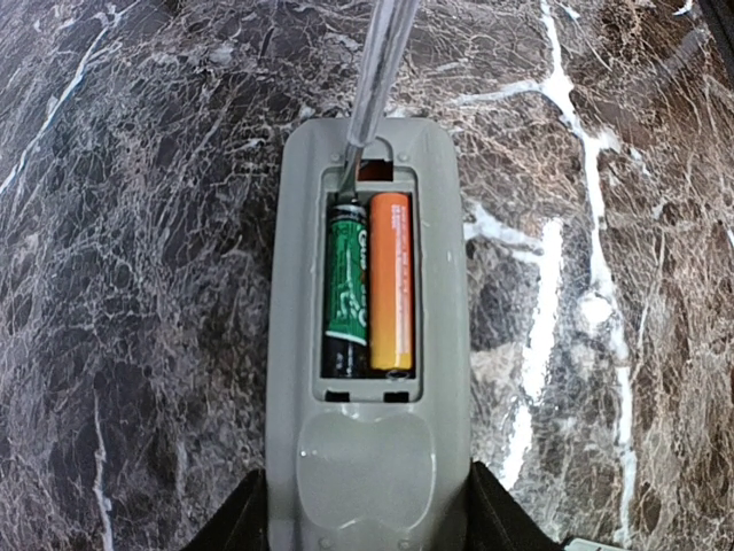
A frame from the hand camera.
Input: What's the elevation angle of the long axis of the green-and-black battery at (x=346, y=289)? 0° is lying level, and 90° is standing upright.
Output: 2°
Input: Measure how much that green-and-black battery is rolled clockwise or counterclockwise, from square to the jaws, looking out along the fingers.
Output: 1° clockwise
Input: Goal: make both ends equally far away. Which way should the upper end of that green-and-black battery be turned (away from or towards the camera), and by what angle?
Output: Turn it 15° towards the camera
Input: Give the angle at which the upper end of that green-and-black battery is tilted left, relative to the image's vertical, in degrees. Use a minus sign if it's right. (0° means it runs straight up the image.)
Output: 0
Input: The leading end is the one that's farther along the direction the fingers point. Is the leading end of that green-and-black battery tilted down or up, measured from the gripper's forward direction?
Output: Up
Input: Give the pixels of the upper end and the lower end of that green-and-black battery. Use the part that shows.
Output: (x=347, y=201) and (x=346, y=378)
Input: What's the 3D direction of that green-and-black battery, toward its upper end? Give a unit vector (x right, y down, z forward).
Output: (-0.01, -0.96, 0.27)
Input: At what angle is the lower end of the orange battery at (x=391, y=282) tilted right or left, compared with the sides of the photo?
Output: 1° right
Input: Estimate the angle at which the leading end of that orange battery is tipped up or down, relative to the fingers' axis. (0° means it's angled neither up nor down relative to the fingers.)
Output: 50° up
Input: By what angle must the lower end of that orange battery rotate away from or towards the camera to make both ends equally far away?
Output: Turn it 16° away from the camera
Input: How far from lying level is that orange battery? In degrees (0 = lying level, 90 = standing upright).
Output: 2°
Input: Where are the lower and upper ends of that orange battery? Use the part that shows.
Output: (x=391, y=371) and (x=389, y=193)
